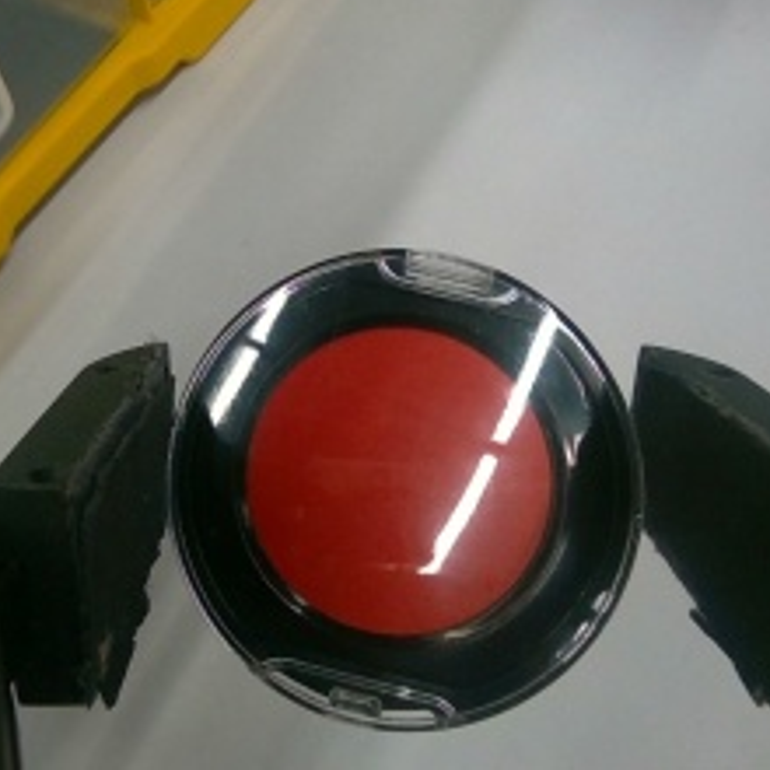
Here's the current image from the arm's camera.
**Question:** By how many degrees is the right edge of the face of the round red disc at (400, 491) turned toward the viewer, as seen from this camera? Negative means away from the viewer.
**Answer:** -5

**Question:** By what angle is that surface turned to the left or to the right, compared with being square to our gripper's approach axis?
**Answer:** 0°

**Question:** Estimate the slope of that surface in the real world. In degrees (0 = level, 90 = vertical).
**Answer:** 14°

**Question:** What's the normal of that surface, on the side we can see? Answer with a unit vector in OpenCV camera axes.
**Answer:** (0.06, -0.22, -0.97)

